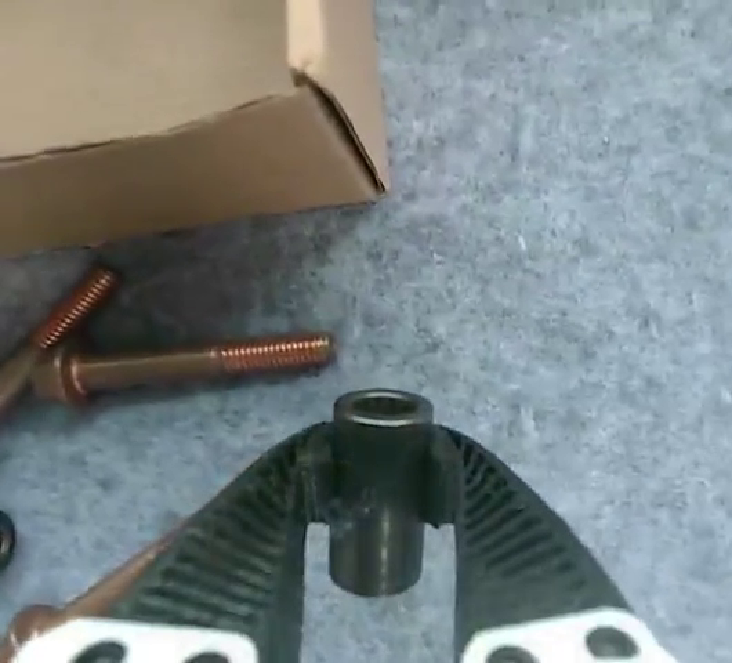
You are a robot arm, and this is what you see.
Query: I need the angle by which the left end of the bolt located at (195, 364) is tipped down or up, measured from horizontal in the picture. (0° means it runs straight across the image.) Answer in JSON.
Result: {"direction": "down", "degrees": 6}
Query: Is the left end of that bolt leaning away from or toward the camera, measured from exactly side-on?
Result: away
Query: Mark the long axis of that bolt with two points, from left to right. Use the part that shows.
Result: (32, 382) and (334, 348)
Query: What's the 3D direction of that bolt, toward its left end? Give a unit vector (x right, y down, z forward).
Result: x=-0.98, y=0.11, z=0.15
